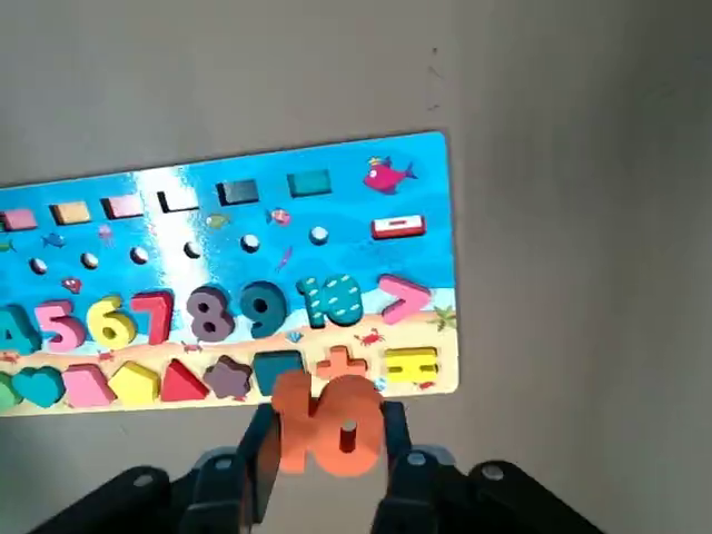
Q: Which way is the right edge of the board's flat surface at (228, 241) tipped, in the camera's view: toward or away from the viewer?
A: toward
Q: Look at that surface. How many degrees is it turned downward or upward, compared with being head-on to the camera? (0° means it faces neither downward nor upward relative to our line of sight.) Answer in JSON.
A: {"direction": "down", "degrees": 19}
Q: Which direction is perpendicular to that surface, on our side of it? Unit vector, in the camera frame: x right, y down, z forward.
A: [-0.08, 0.36, -0.93]
